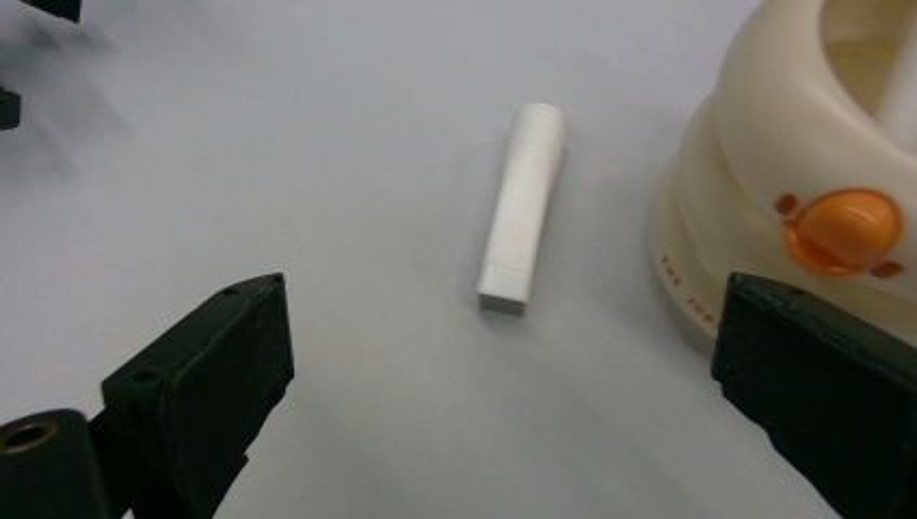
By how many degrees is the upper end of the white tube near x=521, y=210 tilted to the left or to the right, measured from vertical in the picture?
13 degrees right.
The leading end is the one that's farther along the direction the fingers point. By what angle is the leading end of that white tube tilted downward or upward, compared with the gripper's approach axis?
51 degrees up.
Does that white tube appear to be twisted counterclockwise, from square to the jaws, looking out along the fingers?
No.
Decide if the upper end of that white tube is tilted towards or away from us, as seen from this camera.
Away.
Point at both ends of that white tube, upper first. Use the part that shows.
x=544, y=104 and x=498, y=310
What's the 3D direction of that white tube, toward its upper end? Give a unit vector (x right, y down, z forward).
x=0.24, y=-0.90, z=0.36
